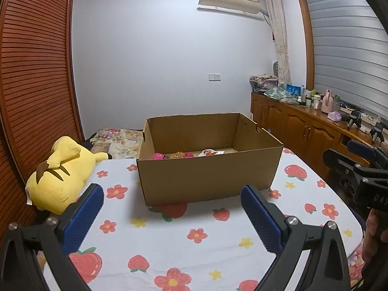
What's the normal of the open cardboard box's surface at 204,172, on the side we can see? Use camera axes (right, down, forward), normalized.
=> (0.19, 0.50, -0.85)
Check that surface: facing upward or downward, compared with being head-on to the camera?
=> Down.
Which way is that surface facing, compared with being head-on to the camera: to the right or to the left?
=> Right.
